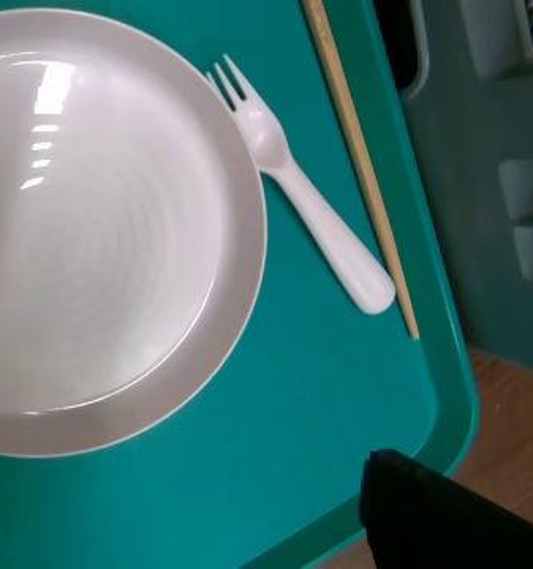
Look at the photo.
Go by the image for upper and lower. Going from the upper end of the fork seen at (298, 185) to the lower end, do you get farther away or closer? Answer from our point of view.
farther away
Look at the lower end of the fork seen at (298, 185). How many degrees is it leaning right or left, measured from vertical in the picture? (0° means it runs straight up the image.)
right by 34 degrees
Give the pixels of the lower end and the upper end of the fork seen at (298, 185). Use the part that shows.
(383, 310) and (214, 63)
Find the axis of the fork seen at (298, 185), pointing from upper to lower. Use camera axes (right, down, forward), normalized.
x=0.52, y=0.69, z=0.50
